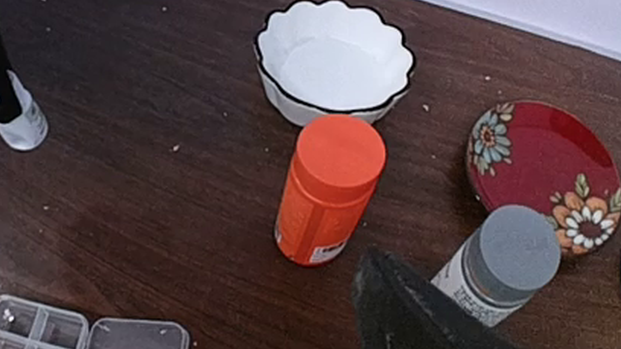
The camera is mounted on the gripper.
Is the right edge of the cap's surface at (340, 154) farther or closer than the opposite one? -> farther
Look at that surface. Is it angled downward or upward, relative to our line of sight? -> upward
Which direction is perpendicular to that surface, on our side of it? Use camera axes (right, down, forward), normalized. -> [0.16, -0.54, -0.83]
